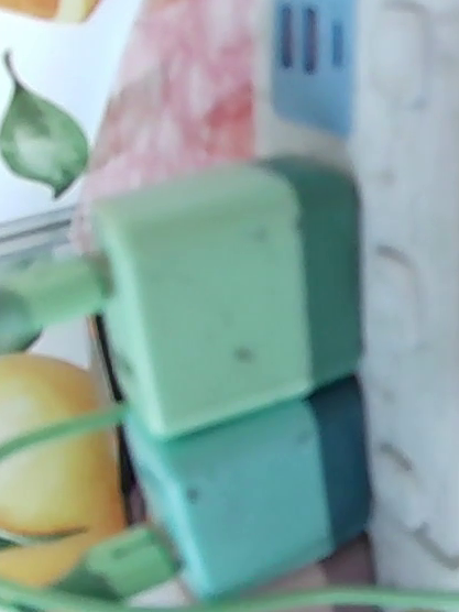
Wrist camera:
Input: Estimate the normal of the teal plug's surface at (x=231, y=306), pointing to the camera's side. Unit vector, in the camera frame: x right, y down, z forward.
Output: (0.33, 0.34, -0.88)
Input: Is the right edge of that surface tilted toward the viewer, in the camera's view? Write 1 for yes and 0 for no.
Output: 0
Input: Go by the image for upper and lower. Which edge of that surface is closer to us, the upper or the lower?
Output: The upper edge.
